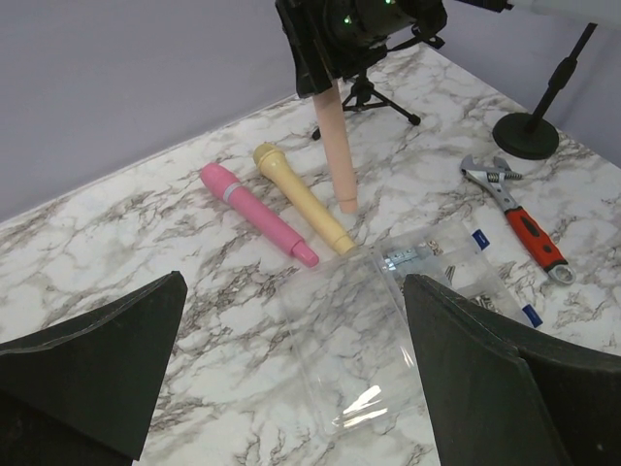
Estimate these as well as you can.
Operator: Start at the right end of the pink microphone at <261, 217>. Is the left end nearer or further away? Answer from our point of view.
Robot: Further away.
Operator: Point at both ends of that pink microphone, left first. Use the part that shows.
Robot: <204, 167> and <316, 264>
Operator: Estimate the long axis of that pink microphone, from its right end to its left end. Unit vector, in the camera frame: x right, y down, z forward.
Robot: [-0.72, -0.60, 0.33]
